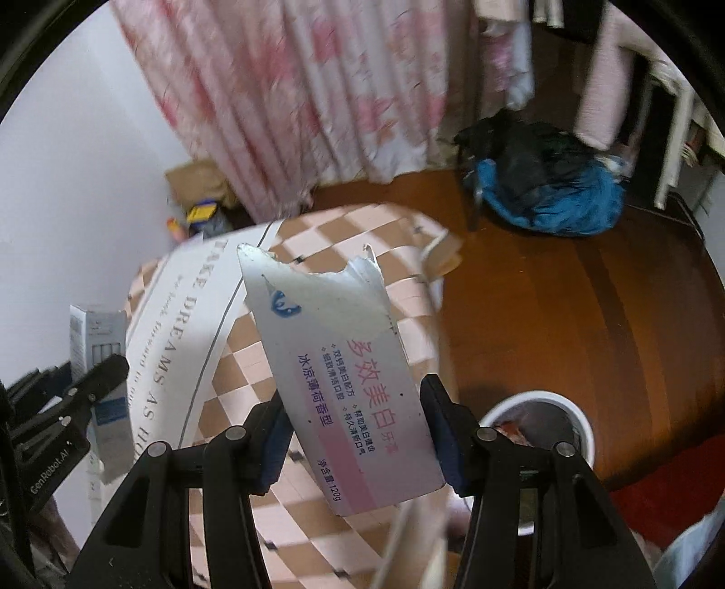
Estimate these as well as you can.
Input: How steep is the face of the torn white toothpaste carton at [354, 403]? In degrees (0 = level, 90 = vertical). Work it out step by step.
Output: Normal (right, down, forward): x=0.03, y=-0.19, z=-0.98
Up: x=-0.17, y=-0.49, z=-0.85
Result: 22°.
